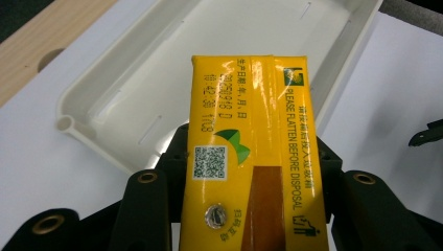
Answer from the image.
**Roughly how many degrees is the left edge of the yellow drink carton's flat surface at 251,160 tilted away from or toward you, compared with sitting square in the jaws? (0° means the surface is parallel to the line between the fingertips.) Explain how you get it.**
Normal (right, down, forward): [-0.01, -0.29, -0.96]
Line between the fingertips: [1.00, 0.00, 0.00]
Result: 1° away from me

